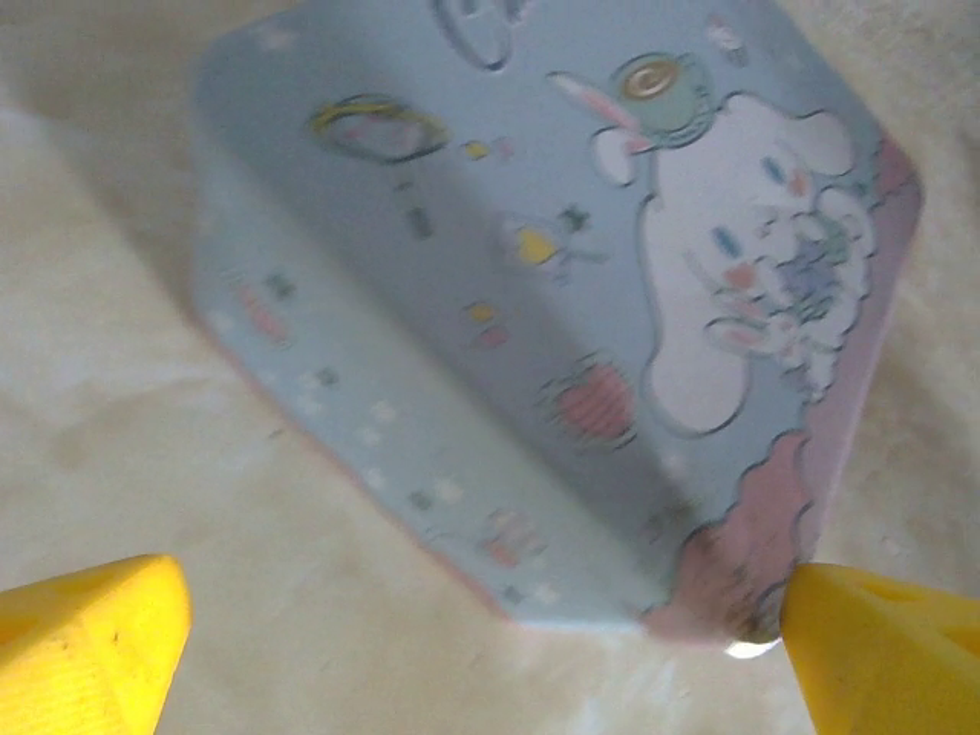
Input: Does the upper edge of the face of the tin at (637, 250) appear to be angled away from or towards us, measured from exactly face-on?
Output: away from us
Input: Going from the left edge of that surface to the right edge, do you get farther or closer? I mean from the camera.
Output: farther
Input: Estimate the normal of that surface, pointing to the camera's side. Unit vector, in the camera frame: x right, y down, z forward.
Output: [0.45, -0.33, -0.83]
